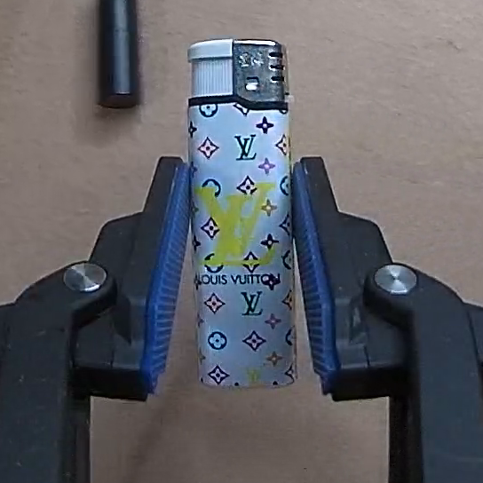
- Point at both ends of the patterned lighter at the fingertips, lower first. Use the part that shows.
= [246, 387] and [235, 39]
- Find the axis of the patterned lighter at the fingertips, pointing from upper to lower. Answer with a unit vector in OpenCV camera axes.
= x=0.03, y=1.00, z=0.07
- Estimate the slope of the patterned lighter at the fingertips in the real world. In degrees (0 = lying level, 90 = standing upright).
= 6°.
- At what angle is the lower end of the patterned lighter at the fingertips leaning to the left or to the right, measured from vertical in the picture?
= 2° right.
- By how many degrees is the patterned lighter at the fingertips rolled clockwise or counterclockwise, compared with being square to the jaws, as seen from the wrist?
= 2° CCW.
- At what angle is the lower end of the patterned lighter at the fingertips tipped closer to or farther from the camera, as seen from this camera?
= 1° farther.
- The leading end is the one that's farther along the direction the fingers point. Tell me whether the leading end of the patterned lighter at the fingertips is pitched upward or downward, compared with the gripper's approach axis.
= Up.
